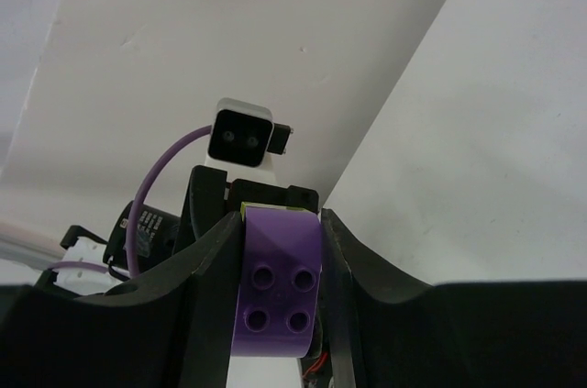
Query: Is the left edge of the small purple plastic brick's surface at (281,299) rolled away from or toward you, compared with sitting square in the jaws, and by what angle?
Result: toward by 7°
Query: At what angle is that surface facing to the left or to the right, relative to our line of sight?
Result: right by 5°
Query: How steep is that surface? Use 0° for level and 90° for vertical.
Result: 79°
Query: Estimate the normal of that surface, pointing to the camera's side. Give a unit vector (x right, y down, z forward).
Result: (0.11, 0.07, -0.99)
